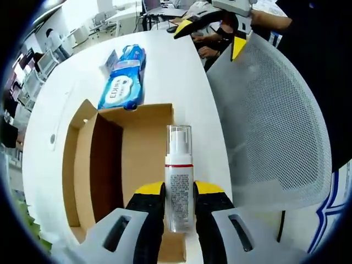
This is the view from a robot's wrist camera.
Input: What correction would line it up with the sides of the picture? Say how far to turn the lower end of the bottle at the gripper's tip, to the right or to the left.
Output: 0°.
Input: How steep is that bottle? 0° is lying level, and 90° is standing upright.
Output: 4°.
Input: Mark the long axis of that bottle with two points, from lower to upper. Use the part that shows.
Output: (179,232) and (179,125)
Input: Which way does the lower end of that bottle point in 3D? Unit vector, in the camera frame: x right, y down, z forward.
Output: x=-0.01, y=0.96, z=-0.29
